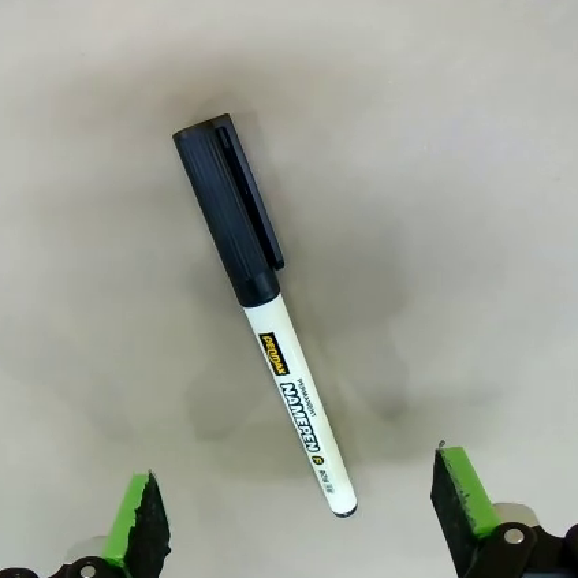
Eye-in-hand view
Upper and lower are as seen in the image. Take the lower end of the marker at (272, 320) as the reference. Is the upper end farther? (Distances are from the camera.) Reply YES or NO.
NO
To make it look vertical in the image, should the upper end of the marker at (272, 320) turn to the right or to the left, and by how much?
turn it to the right by 20°
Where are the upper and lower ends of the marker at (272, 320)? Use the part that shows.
(200, 123) and (344, 517)
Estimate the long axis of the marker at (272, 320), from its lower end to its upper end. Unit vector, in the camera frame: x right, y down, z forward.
[-0.30, -0.88, -0.36]
